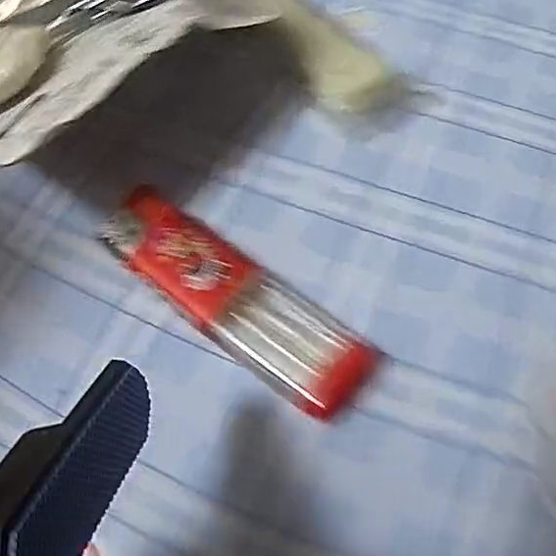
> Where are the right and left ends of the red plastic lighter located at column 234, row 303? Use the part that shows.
column 353, row 394 and column 120, row 205
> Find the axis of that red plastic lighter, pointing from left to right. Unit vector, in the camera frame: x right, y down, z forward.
[0.76, 0.58, -0.30]
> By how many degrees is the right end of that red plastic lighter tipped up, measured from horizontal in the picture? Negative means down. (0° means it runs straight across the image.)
-39
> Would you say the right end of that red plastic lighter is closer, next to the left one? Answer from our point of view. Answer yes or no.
yes
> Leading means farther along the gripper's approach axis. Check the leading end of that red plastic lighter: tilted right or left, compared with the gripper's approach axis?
left
